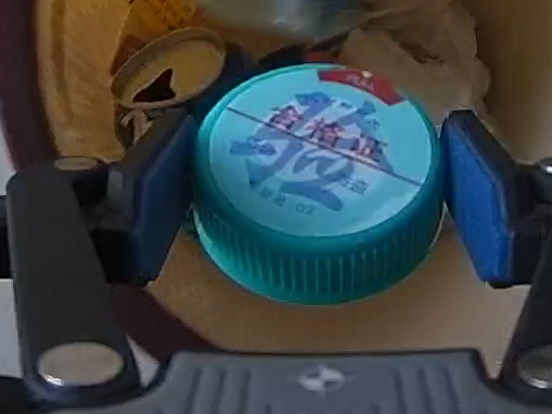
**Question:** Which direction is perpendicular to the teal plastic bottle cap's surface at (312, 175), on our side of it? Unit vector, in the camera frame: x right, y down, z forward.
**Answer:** [-0.04, -0.59, -0.81]

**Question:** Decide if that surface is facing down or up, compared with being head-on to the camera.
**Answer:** Up

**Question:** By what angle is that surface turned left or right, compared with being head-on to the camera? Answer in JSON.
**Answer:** {"direction": "left", "degrees": 1}

